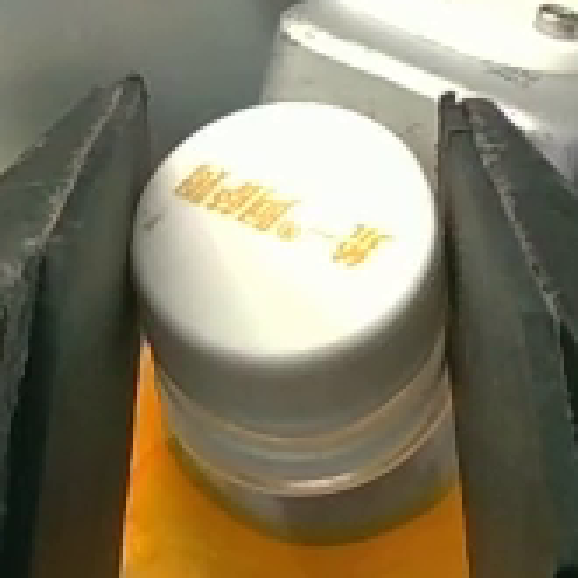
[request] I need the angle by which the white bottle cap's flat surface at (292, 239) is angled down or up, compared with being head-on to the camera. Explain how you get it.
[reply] Normal (right, down, forward): [-0.09, -0.49, -0.87]
Result: 32 deg up.
